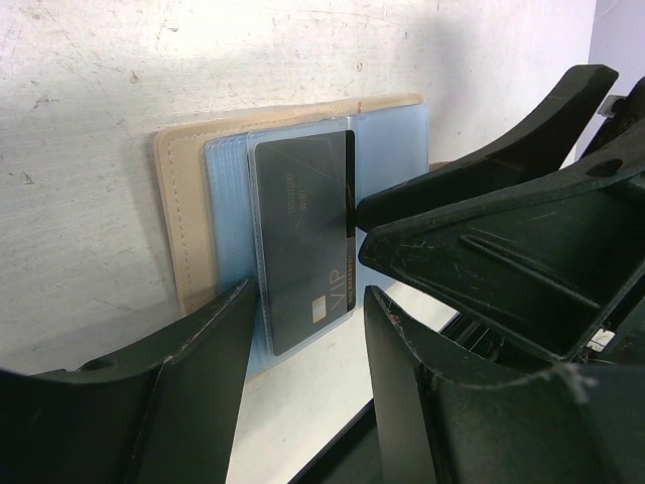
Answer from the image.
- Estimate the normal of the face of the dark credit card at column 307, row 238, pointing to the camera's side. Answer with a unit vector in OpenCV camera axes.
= (0.73, 0.19, -0.66)
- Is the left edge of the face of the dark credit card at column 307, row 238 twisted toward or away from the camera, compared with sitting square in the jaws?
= Toward the camera.
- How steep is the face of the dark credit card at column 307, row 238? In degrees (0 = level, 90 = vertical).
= 1°.
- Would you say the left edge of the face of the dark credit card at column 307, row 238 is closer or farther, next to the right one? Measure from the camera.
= Closer.
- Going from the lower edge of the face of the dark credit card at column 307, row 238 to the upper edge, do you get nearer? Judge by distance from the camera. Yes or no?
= Yes.
